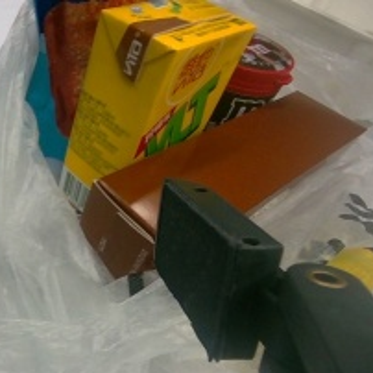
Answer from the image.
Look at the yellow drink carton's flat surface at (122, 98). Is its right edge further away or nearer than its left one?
nearer

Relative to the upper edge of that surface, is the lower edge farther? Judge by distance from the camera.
yes

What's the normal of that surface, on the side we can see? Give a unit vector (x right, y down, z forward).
[-0.47, 0.38, -0.80]

